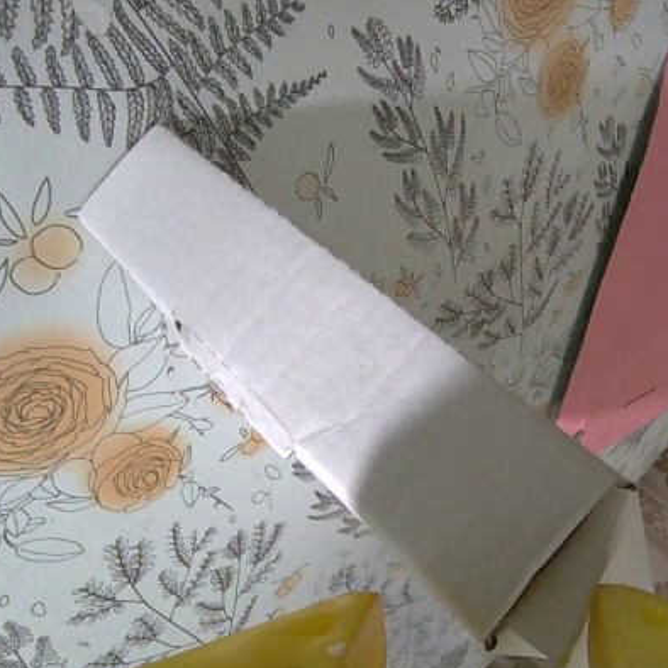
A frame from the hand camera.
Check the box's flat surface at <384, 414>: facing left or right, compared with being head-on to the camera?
left
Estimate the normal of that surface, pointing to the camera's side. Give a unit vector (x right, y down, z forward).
x=-0.43, y=-0.44, z=-0.79
